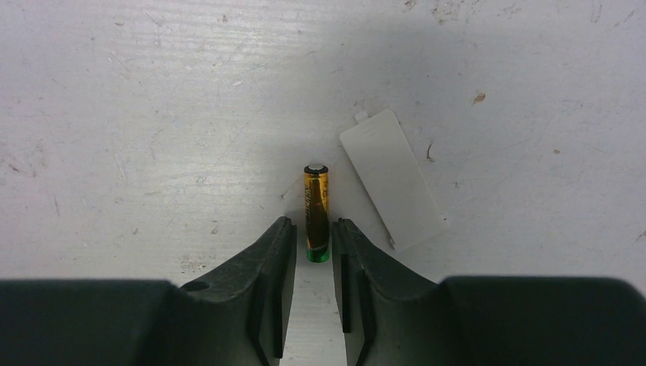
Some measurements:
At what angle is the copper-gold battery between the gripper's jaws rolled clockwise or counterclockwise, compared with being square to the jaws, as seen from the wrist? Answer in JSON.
{"direction": "counterclockwise", "degrees": 2}
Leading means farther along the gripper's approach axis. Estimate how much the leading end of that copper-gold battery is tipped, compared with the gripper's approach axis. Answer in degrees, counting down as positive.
-61
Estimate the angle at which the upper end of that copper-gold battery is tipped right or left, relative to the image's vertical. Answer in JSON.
{"direction": "left", "degrees": 2}
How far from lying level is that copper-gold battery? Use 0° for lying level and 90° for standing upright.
2°
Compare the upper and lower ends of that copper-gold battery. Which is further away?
lower
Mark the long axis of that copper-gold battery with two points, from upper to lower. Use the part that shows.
(315, 164) and (318, 262)
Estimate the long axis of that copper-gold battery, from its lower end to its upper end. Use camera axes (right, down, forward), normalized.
[-0.02, -0.94, -0.35]
